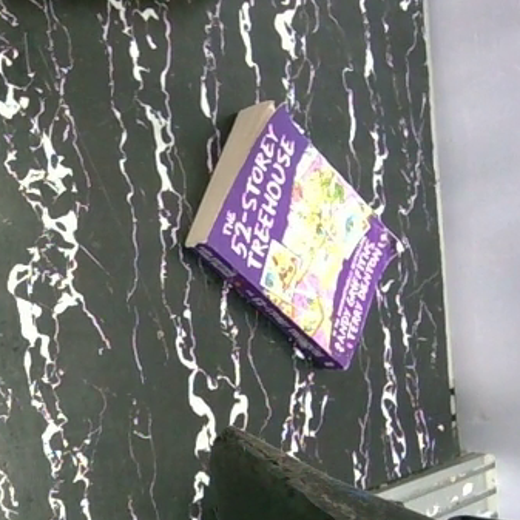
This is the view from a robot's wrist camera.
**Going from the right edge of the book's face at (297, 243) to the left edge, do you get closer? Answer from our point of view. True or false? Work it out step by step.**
Normal (right, down, forward): x=0.77, y=-0.05, z=-0.64
Result: true

